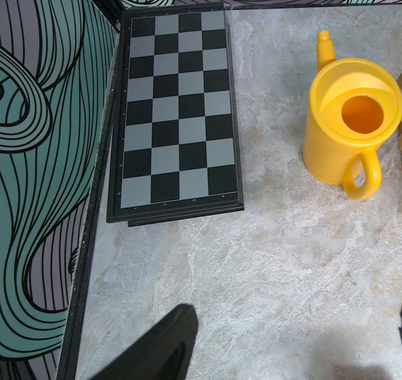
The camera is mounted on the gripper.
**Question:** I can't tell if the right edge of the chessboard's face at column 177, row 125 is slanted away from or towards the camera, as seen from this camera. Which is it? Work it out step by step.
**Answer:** Normal (right, down, forward): [-0.38, -0.27, -0.89]
Result: towards the camera

